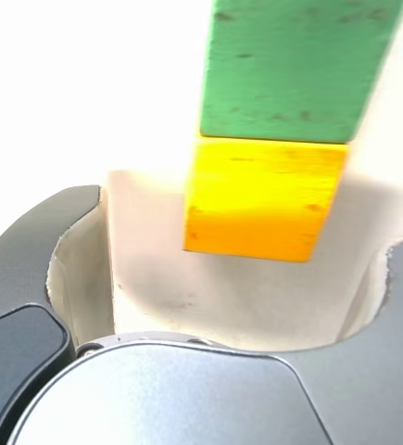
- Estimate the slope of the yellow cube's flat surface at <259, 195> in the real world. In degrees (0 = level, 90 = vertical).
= 1 degree.
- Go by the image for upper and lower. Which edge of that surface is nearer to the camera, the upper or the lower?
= The upper edge.
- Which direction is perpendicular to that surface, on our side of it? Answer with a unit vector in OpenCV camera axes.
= (0.01, 0.53, -0.85)
